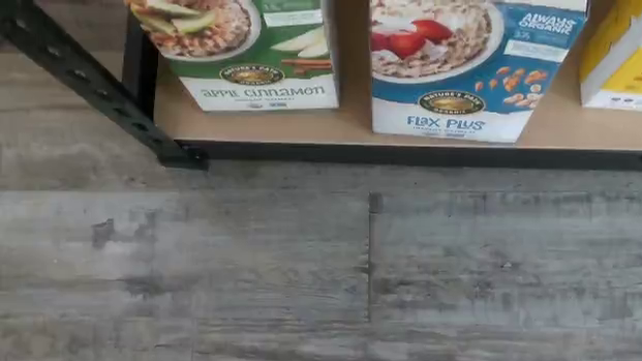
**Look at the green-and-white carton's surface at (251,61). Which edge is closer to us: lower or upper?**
Upper.

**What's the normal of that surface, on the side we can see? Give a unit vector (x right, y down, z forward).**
(0.00, 0.96, -0.27)

